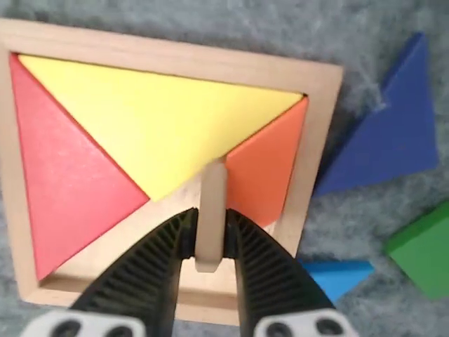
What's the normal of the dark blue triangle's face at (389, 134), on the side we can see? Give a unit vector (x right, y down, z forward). [-0.05, 0.38, -0.92]
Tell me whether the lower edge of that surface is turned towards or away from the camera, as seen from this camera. away
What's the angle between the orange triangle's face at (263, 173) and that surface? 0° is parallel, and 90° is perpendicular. 2 degrees
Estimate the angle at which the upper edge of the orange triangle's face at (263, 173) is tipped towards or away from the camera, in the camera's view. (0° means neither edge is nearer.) 24 degrees towards
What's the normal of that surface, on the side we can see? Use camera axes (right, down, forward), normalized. [-0.03, 0.40, -0.92]
